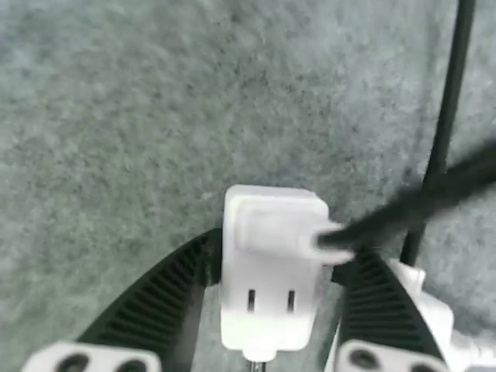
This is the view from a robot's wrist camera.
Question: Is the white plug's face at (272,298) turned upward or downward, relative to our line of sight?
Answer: downward

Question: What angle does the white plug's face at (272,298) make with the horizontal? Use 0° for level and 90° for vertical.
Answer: 8 deg

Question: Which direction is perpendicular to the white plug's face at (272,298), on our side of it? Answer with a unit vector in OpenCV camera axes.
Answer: (-0.02, 0.27, -0.96)

